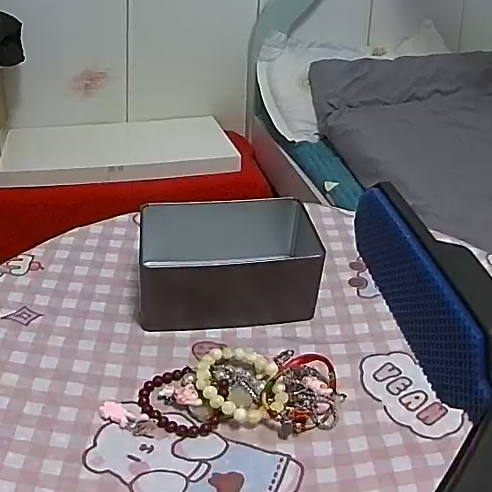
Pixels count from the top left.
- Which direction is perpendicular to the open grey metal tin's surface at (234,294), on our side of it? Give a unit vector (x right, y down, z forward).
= x=0.17, y=0.56, z=-0.81
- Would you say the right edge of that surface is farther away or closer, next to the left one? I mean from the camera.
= farther away
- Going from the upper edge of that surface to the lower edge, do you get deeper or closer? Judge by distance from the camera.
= deeper
